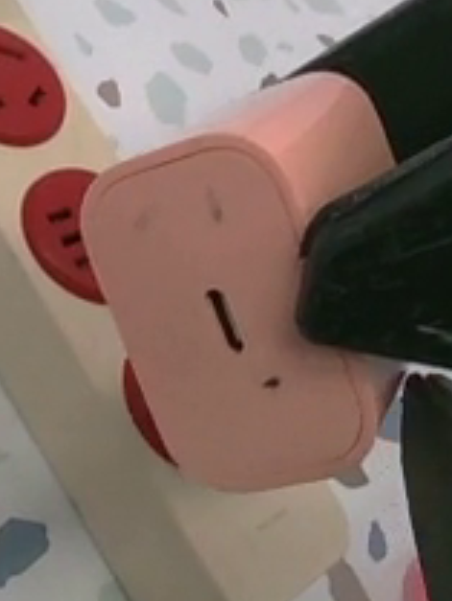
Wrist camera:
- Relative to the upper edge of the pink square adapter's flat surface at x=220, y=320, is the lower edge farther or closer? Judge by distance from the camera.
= farther
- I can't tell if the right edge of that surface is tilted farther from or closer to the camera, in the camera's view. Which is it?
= closer to the camera
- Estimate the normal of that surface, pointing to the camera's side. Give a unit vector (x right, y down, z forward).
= x=-0.32, y=0.37, z=-0.87
